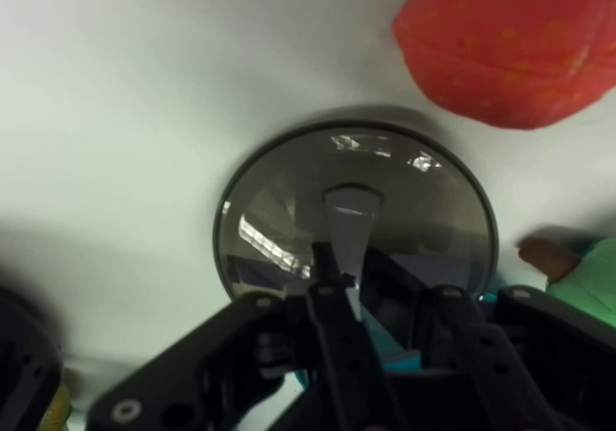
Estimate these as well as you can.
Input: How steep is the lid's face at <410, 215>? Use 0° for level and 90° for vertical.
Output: 12 deg
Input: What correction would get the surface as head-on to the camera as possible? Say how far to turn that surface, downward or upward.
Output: Turn it upward by 30 deg
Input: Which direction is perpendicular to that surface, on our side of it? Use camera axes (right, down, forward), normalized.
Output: [0.00, 0.49, -0.87]
